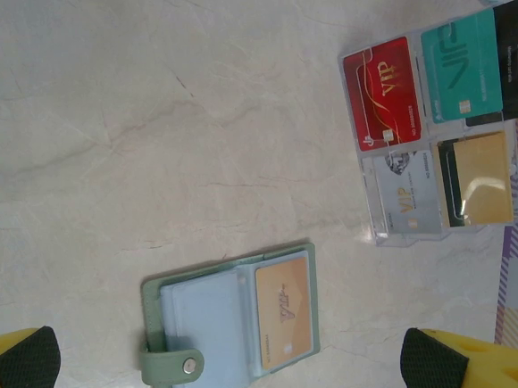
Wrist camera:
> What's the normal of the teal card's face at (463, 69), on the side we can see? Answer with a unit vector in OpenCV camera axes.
x=-0.49, y=0.31, z=-0.82
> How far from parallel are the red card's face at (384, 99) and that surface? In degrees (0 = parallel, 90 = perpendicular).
6 deg
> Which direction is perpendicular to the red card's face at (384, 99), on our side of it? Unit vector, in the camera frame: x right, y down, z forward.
x=-0.39, y=0.27, z=-0.88
